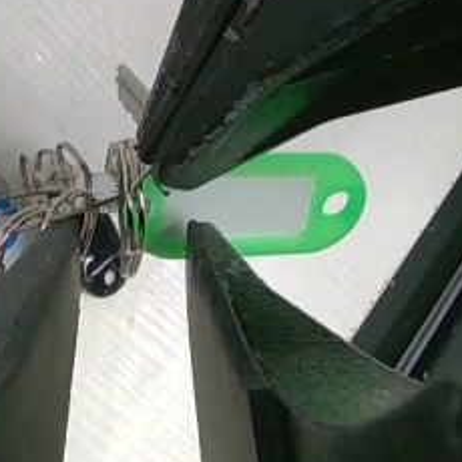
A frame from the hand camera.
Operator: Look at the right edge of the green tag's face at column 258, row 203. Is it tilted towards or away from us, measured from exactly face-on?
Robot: away
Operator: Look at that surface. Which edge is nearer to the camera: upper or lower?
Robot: upper
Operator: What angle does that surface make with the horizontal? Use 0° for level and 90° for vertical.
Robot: 26 degrees
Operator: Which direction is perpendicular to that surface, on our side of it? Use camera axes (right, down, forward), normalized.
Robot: [0.34, 0.39, -0.86]
